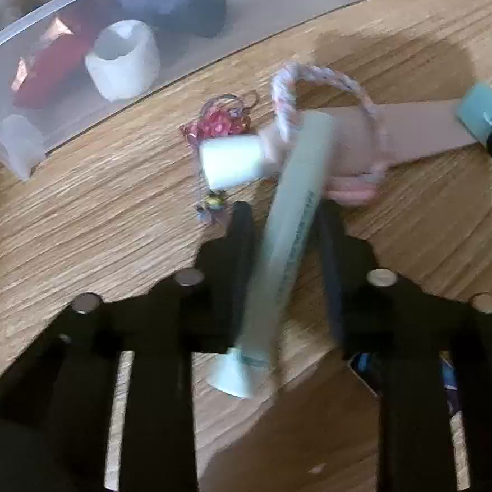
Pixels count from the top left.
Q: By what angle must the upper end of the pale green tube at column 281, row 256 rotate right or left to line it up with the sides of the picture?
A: turn it 17 degrees left
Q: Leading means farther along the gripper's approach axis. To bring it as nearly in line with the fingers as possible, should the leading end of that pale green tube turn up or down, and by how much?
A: turn it 46 degrees down
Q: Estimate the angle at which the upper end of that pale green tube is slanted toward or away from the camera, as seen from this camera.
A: 8 degrees away
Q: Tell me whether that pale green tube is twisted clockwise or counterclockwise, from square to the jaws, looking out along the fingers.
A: clockwise
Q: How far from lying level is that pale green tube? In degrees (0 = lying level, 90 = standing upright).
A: 6 degrees
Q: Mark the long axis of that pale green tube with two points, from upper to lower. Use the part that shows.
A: column 323, row 112 and column 236, row 396
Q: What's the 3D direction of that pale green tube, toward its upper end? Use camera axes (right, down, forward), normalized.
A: x=0.31, y=-0.94, z=0.12
